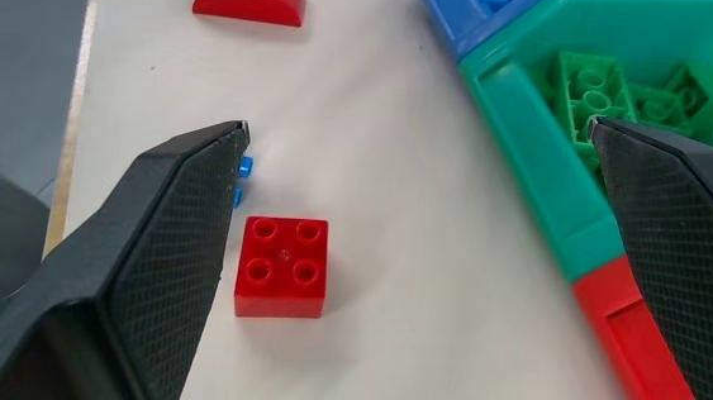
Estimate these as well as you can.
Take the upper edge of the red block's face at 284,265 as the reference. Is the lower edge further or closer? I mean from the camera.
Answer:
closer
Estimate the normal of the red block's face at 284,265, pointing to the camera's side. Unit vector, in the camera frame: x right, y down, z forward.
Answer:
x=0.19, y=-0.46, z=-0.87
